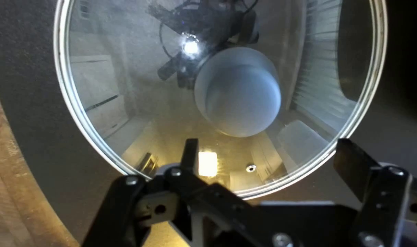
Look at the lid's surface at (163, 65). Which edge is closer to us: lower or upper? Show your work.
Normal (right, down, forward): [0.05, 0.43, -0.90]
Result: The upper edge.

